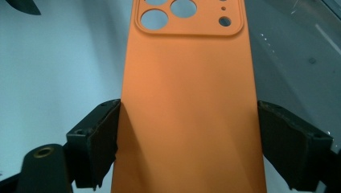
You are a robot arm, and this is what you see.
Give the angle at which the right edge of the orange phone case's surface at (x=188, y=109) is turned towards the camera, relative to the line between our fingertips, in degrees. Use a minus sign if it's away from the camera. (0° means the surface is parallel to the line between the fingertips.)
2

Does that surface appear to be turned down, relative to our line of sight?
No.

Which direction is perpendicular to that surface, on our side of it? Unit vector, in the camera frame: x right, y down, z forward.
(-0.02, -0.26, -0.97)

